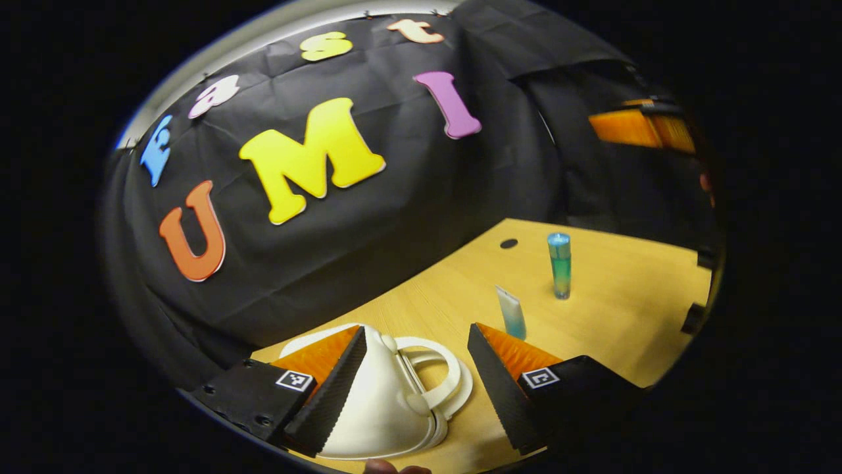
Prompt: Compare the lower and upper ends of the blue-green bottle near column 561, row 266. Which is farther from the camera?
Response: lower

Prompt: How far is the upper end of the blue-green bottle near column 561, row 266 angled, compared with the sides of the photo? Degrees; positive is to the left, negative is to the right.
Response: 3

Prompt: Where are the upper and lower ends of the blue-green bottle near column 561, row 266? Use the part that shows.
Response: column 558, row 233 and column 561, row 299

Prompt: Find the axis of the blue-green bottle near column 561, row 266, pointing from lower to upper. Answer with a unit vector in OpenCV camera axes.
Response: x=-0.44, y=-0.81, z=-0.39

